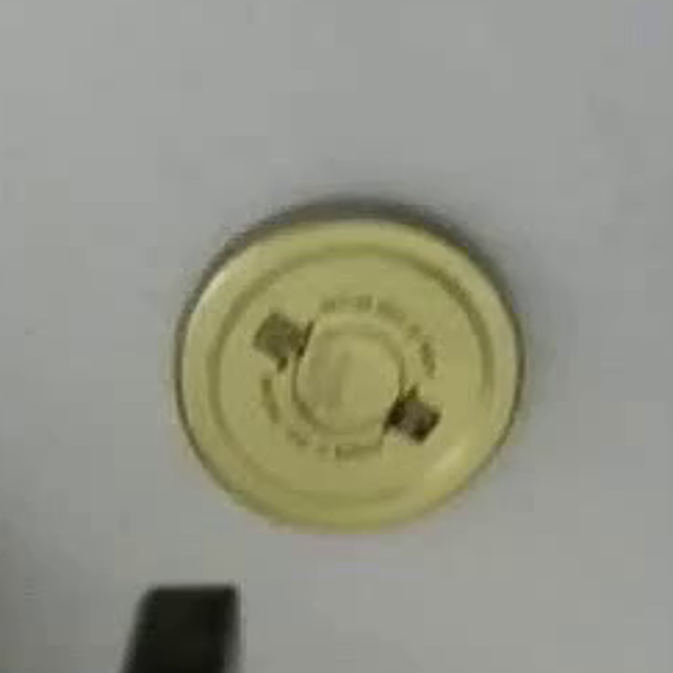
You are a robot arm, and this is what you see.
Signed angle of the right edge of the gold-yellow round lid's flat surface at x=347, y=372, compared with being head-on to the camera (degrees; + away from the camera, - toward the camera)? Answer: 3
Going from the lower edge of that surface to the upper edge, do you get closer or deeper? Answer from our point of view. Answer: Closer.
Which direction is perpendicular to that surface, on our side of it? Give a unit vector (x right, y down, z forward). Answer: [0.04, 0.33, -0.94]
